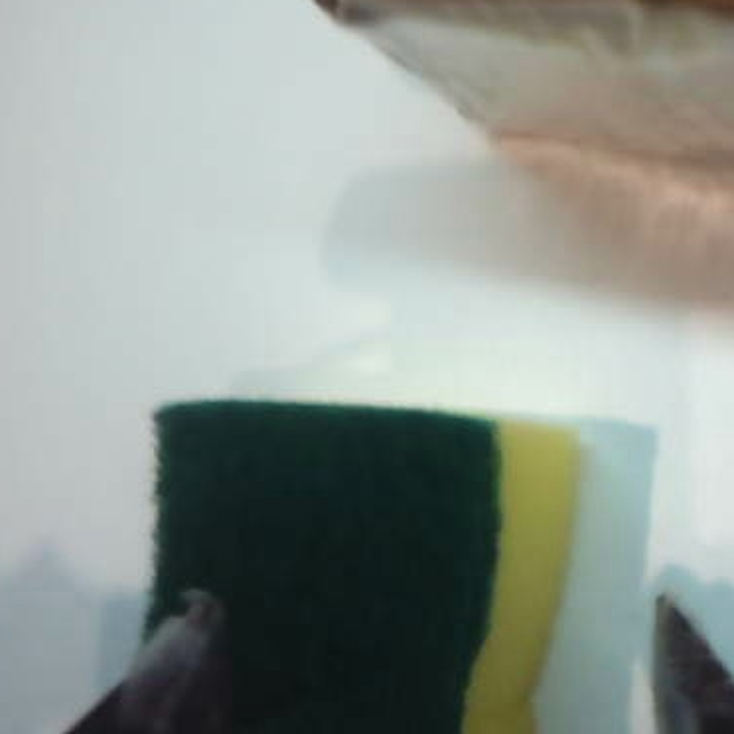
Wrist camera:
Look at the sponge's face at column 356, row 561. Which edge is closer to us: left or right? The right edge
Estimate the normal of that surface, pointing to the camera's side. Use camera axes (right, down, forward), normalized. (-0.63, -0.04, -0.77)
